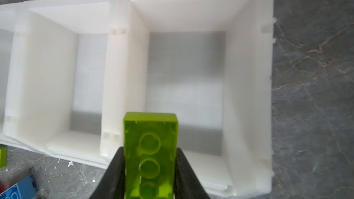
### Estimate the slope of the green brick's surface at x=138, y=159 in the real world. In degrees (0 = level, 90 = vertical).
14°

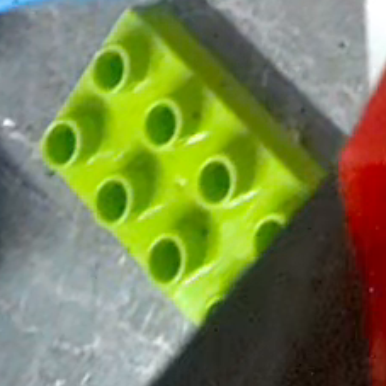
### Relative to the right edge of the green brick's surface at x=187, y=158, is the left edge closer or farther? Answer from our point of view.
farther

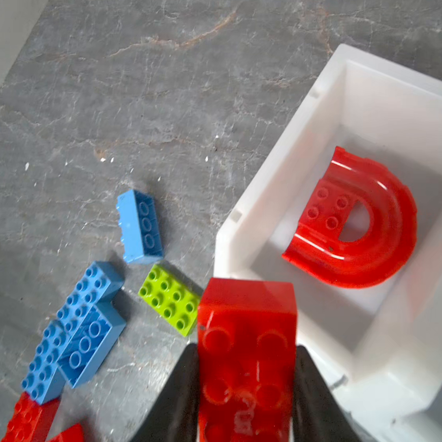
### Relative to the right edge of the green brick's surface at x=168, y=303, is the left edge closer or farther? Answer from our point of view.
farther

